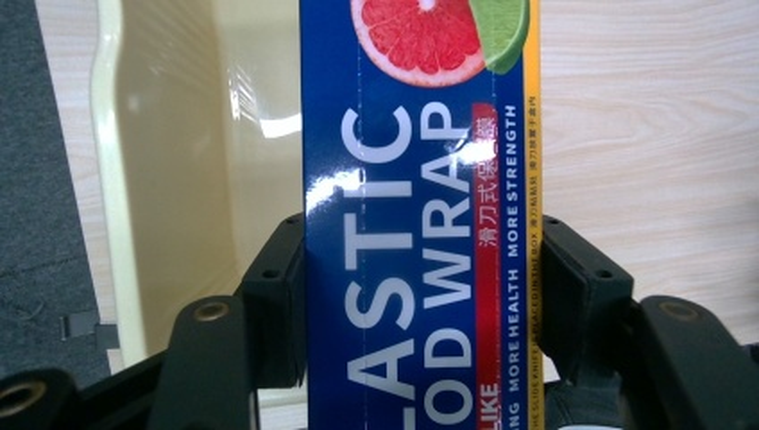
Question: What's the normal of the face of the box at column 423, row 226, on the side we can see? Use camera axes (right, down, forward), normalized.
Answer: [0.02, 0.03, -1.00]

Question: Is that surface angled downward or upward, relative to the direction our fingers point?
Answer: Up.

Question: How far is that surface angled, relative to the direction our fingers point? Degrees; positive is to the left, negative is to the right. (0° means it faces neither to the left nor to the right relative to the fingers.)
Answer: -1

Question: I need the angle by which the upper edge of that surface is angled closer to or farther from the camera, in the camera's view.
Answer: 4 deg closer.

